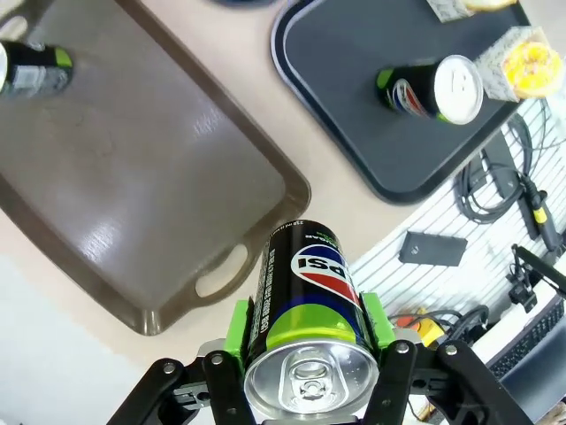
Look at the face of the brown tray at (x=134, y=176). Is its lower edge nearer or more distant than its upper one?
More distant

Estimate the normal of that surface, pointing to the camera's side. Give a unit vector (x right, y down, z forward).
[0.13, 0.38, -0.92]

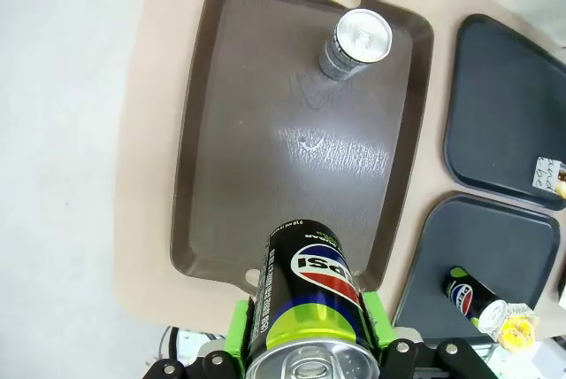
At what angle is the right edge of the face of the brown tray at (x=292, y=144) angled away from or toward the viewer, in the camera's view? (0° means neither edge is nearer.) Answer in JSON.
{"direction": "away", "degrees": 4}

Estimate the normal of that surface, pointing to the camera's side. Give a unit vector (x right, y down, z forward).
[0.04, 0.20, -0.98]

